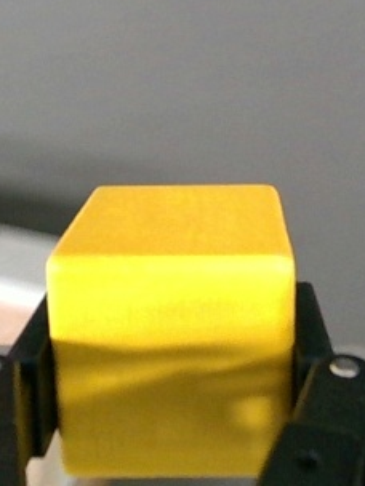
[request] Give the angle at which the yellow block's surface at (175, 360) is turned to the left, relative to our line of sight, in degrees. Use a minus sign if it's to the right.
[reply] 3
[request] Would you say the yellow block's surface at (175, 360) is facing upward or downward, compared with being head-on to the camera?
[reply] Downward.
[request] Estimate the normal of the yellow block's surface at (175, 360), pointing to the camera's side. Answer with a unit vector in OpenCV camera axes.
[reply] [-0.04, 0.32, -0.95]
